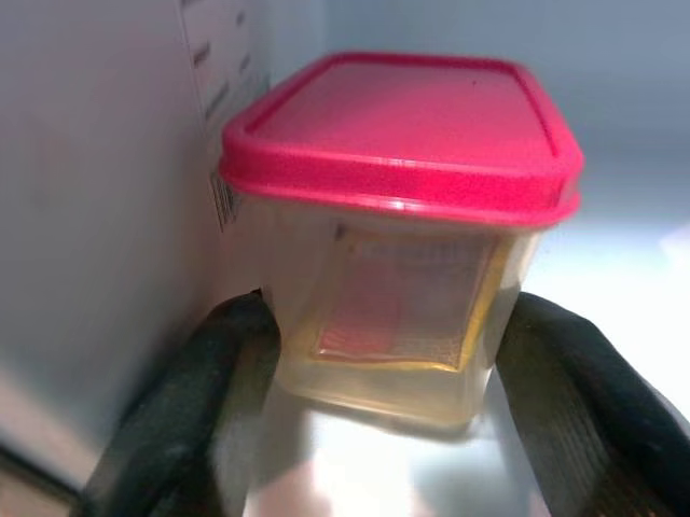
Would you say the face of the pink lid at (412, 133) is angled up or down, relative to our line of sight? up
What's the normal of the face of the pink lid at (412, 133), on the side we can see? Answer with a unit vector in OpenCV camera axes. [0.03, -0.82, -0.57]
